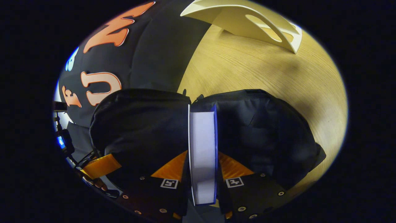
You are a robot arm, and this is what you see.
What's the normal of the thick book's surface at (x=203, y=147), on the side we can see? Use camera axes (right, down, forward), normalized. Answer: (-0.01, -0.31, -0.95)
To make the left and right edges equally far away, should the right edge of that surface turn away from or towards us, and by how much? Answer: Turn it 3 degrees towards us
